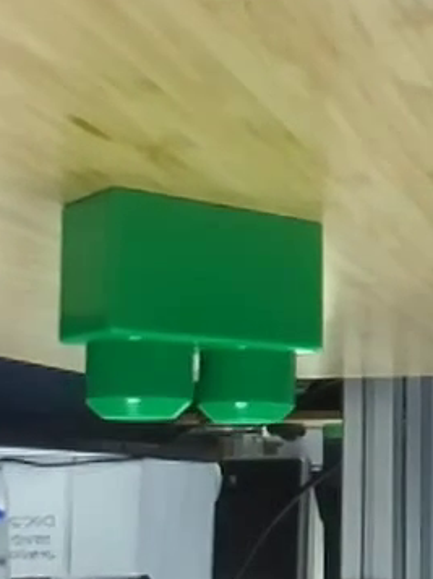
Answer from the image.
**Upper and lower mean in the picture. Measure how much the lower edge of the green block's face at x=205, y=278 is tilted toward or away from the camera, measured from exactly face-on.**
Toward the camera by 6 deg.

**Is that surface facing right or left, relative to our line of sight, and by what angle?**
Right by 27 deg.

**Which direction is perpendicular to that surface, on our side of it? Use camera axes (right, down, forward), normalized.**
x=0.46, y=-0.09, z=-0.88

